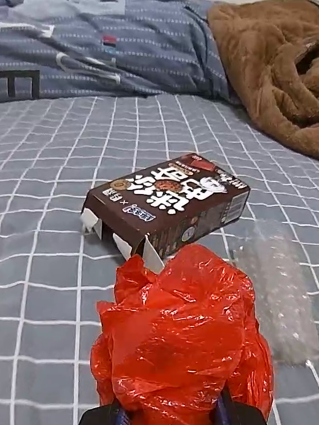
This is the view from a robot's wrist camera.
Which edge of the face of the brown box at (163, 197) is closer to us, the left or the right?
The left edge.
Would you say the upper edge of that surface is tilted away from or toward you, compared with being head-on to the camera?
Away from me.
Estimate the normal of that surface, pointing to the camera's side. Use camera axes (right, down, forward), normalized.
(0.08, -0.79, -0.61)
